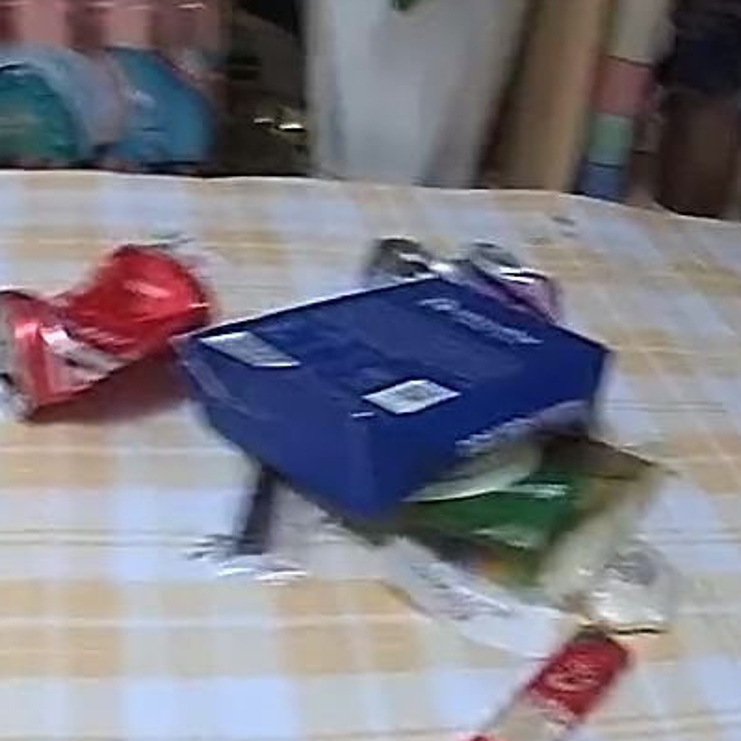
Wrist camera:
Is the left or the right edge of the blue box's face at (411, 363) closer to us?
Left

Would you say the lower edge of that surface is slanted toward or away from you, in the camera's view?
Toward

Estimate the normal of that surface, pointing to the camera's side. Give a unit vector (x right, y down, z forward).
[0.07, -0.90, -0.44]

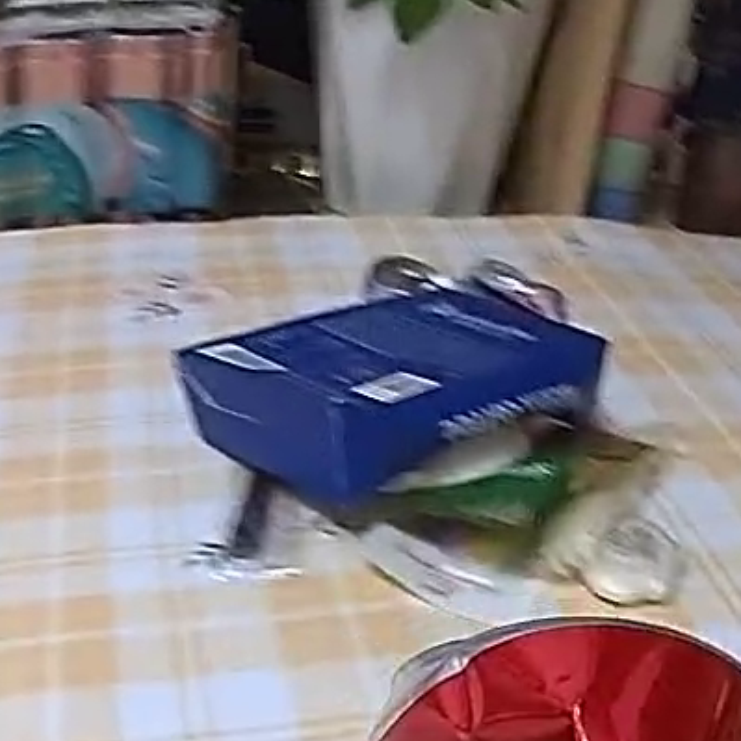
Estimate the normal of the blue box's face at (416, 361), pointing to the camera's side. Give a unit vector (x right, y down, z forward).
[-0.01, -0.93, -0.36]

